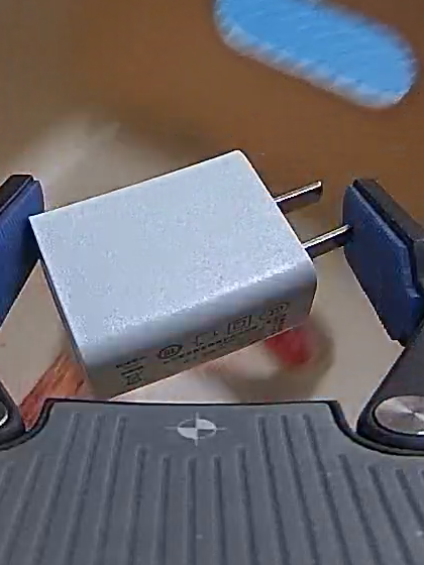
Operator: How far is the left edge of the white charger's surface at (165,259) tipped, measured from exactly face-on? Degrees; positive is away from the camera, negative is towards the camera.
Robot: 4
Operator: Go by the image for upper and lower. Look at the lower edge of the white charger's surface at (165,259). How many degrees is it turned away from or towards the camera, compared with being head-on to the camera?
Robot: 31 degrees towards
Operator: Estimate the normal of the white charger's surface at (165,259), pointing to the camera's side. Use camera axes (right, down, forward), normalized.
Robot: [-0.01, -0.49, -0.87]
